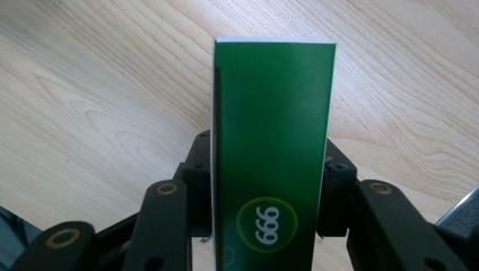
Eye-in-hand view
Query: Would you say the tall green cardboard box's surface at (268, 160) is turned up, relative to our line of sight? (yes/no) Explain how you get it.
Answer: Normal (right, down, forward): x=0.03, y=0.29, z=-0.96
Result: No
